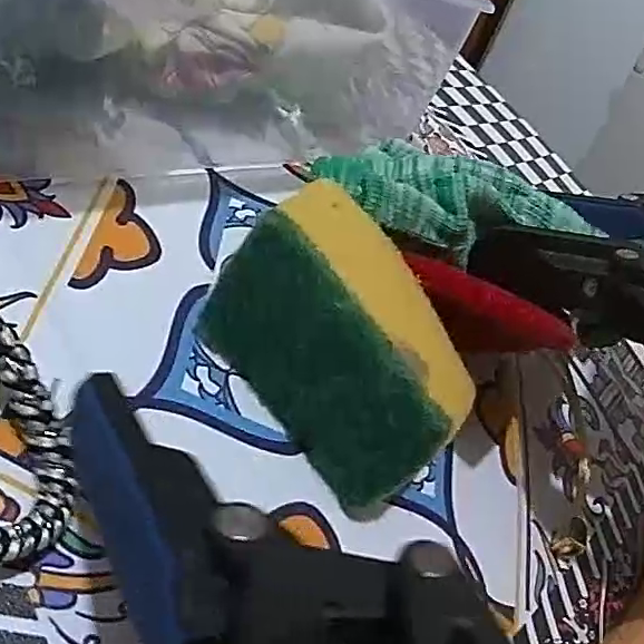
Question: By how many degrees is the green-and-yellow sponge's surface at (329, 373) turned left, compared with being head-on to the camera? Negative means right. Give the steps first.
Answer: Normal (right, down, forward): (-0.48, 0.31, -0.82)
Result: 30

